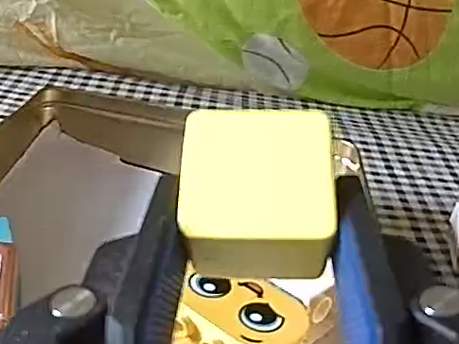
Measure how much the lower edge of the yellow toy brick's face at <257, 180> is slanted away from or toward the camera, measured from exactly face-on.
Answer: toward the camera by 25 deg
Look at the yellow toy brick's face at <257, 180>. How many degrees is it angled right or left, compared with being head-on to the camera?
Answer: left by 1 deg
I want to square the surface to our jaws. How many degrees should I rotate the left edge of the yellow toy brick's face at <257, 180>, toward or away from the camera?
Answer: turn it toward the camera by 2 deg
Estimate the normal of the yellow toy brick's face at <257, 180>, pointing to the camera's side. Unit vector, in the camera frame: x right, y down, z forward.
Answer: x=-0.06, y=-0.43, z=-0.90
